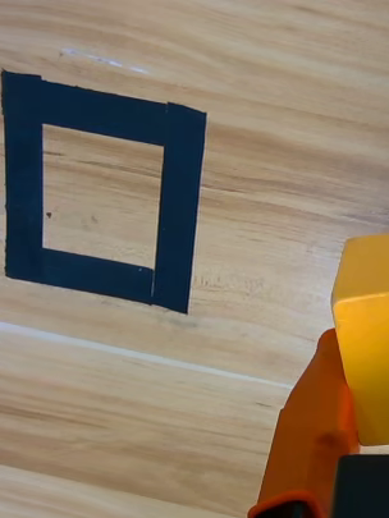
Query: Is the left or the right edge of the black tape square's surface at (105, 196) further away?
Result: Left
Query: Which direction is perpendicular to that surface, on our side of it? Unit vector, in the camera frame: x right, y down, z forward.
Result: x=-0.45, y=0.15, z=-0.88
